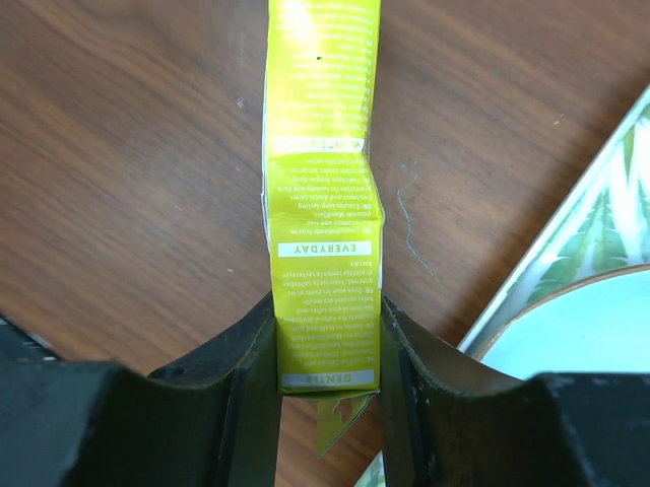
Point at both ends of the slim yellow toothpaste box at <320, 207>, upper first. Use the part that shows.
<315, 0> and <324, 396>
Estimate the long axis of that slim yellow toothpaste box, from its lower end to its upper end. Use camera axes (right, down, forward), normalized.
x=-0.02, y=-1.00, z=-0.04
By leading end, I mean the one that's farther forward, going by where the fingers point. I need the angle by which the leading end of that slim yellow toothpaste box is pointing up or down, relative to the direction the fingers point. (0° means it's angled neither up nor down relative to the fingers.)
43° up
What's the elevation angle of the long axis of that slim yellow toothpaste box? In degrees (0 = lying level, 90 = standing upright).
2°
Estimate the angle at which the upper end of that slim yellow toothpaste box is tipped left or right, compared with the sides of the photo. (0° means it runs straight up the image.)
1° left
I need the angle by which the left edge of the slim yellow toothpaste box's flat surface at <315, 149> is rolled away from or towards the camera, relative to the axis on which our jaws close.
2° towards
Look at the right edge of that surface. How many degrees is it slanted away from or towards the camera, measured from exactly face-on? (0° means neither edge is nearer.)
1° towards
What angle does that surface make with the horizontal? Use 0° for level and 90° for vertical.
4°
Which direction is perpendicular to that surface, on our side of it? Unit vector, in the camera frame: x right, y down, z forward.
x=0.01, y=0.07, z=-1.00
